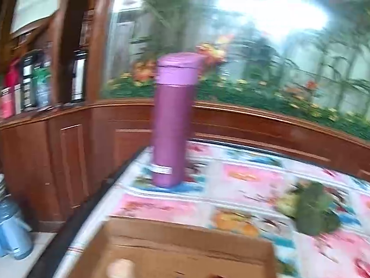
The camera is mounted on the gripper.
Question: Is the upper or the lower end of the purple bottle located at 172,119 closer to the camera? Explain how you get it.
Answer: Ends: upper 181,52; lower 168,187
Axis, lower to upper (right, down, forward): [0.06, -0.95, -0.31]
Result: upper

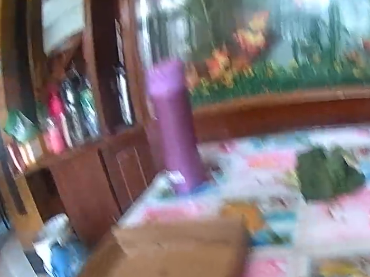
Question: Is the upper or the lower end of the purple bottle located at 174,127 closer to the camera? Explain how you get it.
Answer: Ends: upper 162,61; lower 192,192
Axis, lower to upper (right, down, forward): [-0.27, -0.94, -0.23]
Result: upper

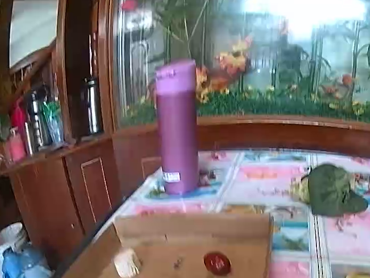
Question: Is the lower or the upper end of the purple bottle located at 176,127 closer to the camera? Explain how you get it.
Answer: Ends: upper 174,61; lower 182,194
Axis, lower to upper (right, down, forward): [-0.11, -0.97, -0.20]
Result: upper

